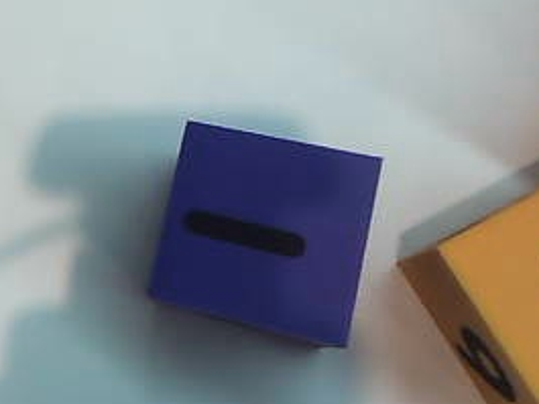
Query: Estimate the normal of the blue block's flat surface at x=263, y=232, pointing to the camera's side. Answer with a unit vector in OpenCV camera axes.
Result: [0.08, -0.14, -0.99]
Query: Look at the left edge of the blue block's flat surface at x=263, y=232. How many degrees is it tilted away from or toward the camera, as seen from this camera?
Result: 4° toward the camera
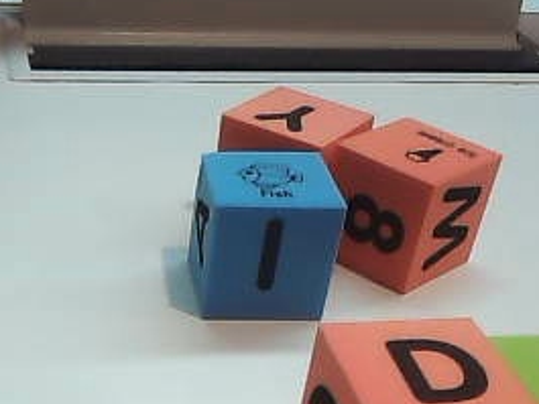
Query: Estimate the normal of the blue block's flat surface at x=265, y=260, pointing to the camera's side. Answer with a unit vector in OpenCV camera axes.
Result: [0.17, 0.45, -0.88]
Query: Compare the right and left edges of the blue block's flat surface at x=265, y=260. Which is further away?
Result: the right edge
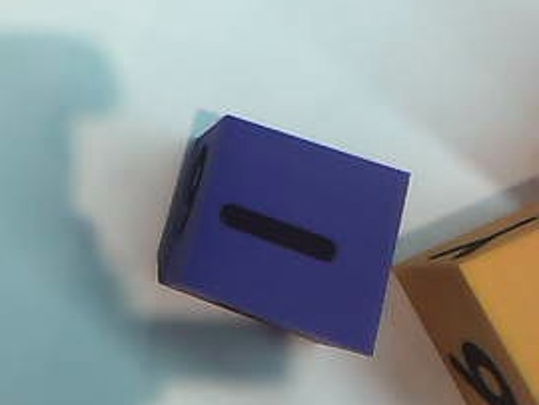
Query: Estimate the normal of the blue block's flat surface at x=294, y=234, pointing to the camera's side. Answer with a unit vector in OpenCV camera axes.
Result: [0.23, -0.08, -0.97]
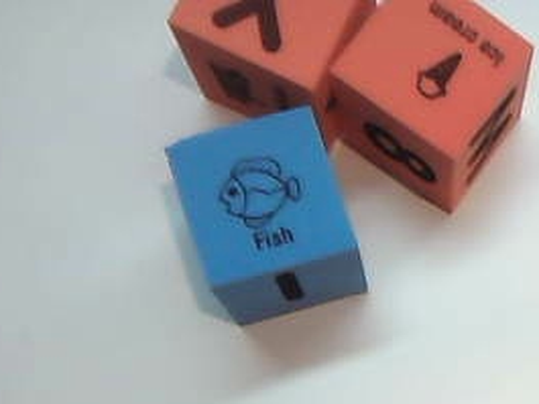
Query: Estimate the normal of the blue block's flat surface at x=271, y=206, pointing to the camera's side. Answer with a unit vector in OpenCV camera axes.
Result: [-0.15, -0.33, -0.93]
